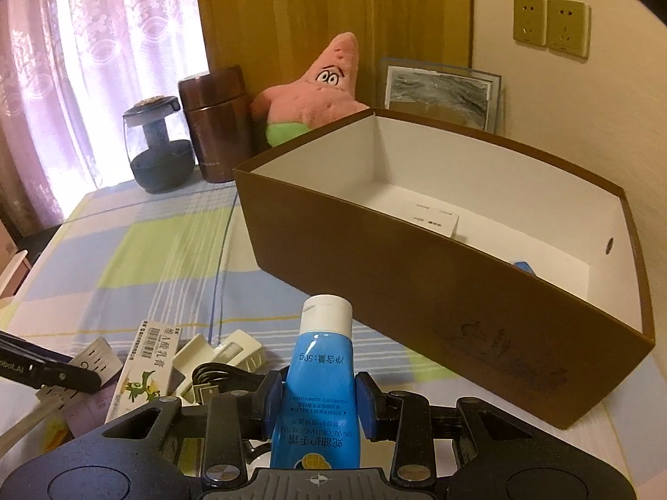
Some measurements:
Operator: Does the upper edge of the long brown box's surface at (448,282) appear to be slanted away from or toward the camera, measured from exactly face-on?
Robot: Toward the camera
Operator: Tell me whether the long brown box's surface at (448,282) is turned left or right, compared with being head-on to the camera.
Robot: Left
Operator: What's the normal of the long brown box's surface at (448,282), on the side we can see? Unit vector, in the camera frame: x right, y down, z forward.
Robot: (-0.60, 0.54, -0.59)
